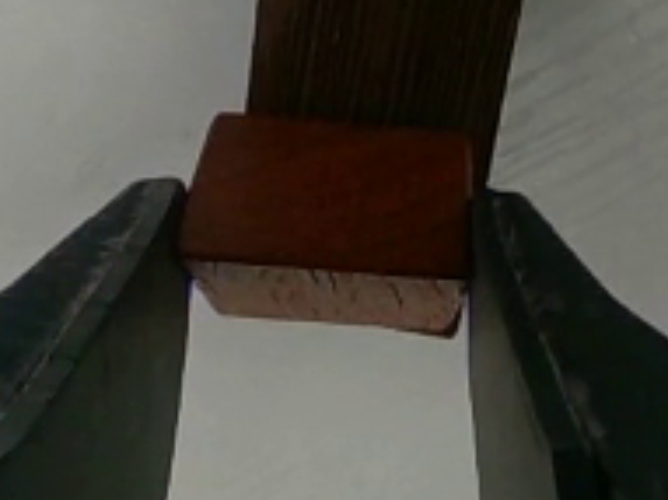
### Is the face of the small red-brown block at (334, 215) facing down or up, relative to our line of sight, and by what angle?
Up by 39°.

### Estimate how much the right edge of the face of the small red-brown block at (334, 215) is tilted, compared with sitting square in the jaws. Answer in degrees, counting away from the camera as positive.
1

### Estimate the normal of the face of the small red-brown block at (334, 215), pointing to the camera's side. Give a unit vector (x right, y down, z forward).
[0.00, -0.61, -0.79]

